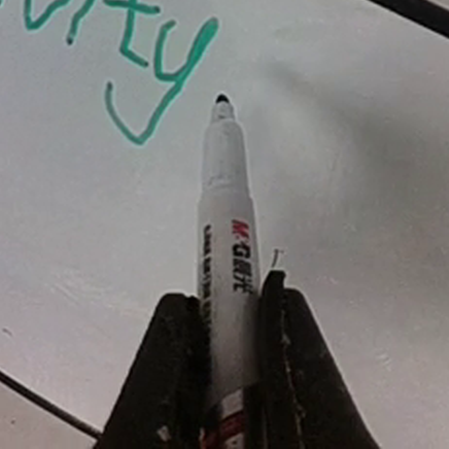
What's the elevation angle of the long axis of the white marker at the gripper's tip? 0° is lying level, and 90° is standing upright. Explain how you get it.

Ends: upper column 224, row 96; lower column 234, row 448
Axis, lower to upper (right, down, forward): (-0.01, -0.61, 0.79)
Up: (0.12, -0.38, -0.92)
Result: 29 deg

